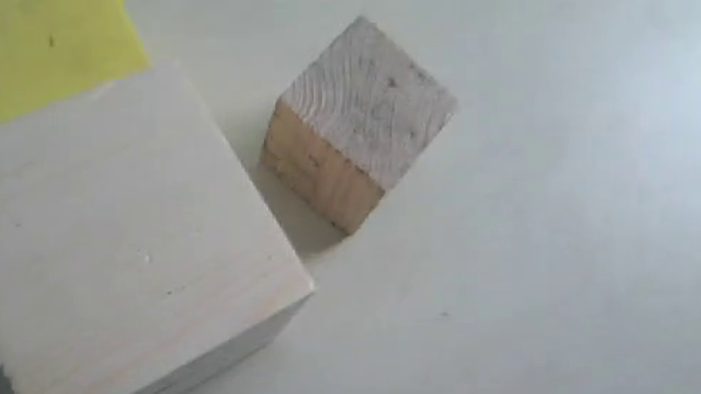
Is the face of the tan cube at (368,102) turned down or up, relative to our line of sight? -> up
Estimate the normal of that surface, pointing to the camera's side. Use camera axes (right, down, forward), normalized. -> (0.26, -0.35, -0.90)
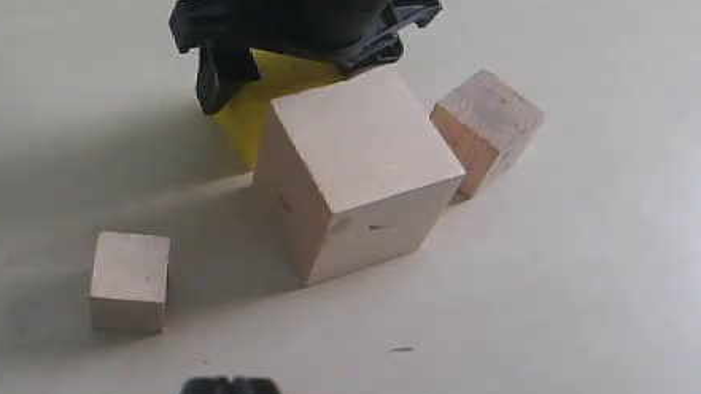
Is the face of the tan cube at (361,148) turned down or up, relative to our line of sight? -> up
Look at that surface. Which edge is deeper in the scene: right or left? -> the right edge
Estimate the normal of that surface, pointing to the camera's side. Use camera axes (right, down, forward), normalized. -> (0.23, -0.58, -0.79)
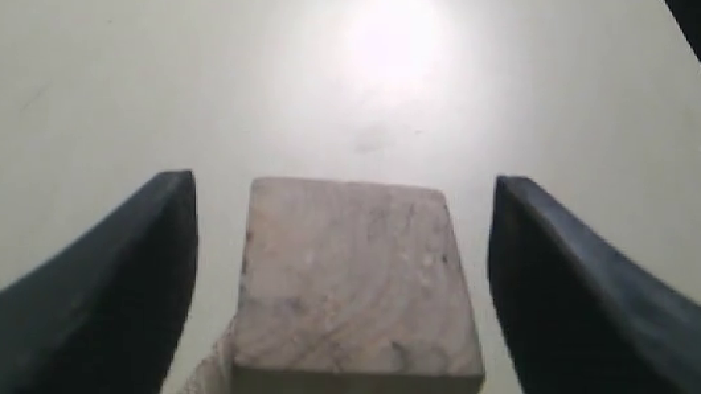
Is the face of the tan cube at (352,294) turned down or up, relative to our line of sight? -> up
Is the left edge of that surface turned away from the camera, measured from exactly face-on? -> no
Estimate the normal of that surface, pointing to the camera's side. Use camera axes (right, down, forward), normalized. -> (0.13, -0.69, -0.71)
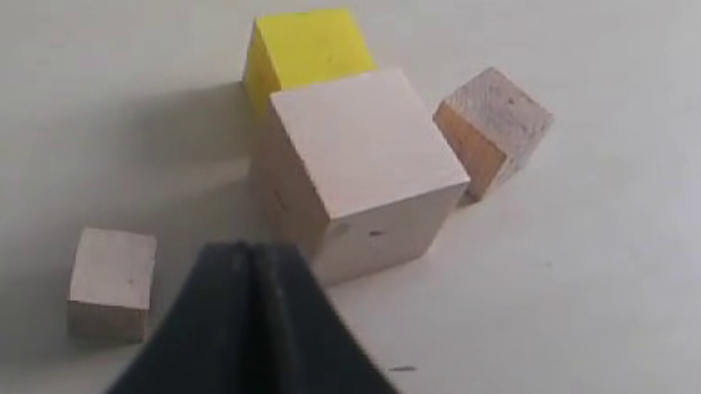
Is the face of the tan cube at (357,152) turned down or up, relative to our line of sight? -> up
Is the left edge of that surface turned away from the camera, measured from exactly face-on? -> no
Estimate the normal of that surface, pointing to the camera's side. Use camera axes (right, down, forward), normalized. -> (0.23, -0.54, -0.81)
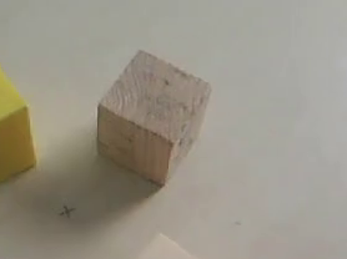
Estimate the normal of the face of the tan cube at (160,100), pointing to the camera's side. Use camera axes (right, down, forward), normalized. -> (0.14, -0.58, -0.80)
